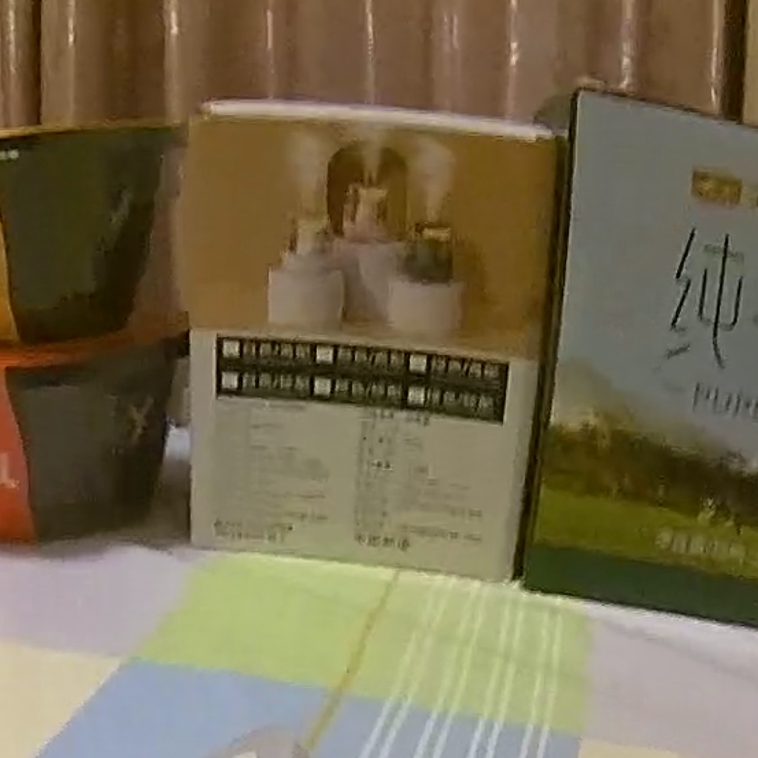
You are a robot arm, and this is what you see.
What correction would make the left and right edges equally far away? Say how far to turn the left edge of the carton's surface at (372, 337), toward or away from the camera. turn it 3° toward the camera
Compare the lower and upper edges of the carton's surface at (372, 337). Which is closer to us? the upper edge
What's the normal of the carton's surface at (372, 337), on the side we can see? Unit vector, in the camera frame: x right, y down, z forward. (-0.05, 0.18, -0.98)
